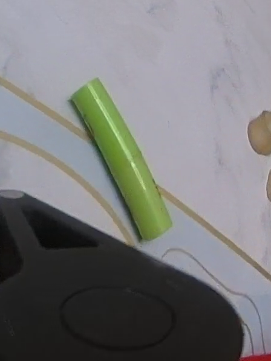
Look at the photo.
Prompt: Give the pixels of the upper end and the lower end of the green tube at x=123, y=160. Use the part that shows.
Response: x=82, y=85 and x=158, y=237

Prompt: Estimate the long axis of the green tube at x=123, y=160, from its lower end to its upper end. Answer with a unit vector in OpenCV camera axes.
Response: x=-0.49, y=-0.87, z=-0.11

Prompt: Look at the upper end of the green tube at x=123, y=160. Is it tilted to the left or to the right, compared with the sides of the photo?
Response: left

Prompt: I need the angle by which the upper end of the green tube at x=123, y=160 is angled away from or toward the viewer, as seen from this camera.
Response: 3 degrees toward

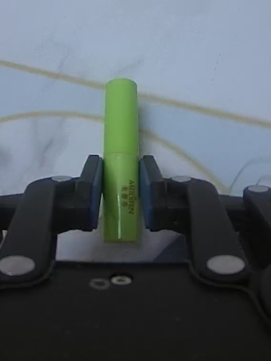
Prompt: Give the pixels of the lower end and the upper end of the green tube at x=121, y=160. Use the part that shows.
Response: x=121, y=241 and x=120, y=78

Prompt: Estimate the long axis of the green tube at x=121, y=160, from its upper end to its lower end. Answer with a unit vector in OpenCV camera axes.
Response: x=0.02, y=0.97, z=-0.26

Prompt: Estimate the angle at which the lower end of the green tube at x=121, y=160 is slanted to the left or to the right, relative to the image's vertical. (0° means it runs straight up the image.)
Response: 0 degrees

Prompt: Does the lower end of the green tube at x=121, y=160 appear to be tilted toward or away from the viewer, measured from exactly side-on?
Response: toward

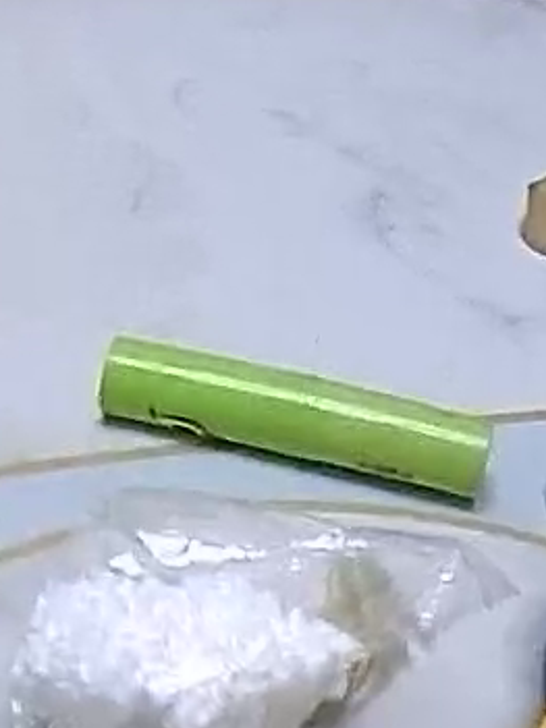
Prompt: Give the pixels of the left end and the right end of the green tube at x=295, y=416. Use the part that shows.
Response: x=102, y=371 and x=486, y=466

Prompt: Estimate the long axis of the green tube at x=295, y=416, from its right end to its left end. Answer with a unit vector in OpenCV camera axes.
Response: x=-0.96, y=-0.24, z=0.11

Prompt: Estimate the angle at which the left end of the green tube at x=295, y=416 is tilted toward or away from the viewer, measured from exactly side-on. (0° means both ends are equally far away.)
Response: 5 degrees away

